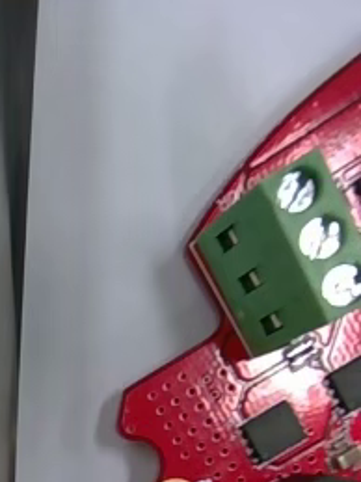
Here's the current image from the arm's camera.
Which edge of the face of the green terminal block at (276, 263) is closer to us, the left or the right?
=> The right edge.
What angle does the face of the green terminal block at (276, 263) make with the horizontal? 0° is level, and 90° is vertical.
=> 74 degrees.
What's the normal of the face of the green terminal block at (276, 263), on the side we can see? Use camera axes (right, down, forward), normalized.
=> (-0.74, 0.37, -0.56)
